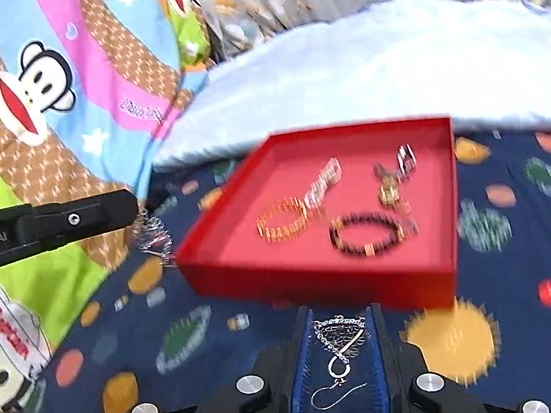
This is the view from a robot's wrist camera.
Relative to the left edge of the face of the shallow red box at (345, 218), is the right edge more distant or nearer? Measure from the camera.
Nearer.
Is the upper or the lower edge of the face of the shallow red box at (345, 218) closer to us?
Lower.
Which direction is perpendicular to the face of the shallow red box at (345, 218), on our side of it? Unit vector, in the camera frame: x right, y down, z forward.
x=-0.34, y=-0.76, z=-0.55
